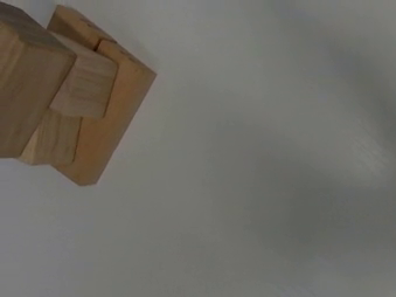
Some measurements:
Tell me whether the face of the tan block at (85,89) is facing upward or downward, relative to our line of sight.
down
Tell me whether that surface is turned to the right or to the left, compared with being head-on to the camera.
right
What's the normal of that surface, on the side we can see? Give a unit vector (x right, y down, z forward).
x=0.84, y=0.42, z=-0.36
